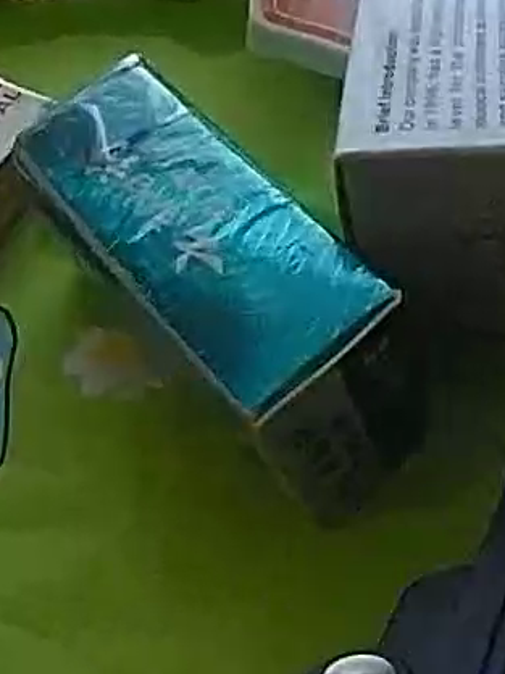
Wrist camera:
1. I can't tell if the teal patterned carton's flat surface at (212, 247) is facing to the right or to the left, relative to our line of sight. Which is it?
To the left
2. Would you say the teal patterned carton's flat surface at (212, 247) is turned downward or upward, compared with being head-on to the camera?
Upward
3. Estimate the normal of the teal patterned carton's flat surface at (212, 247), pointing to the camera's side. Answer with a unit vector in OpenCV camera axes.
[-0.27, -0.53, -0.80]
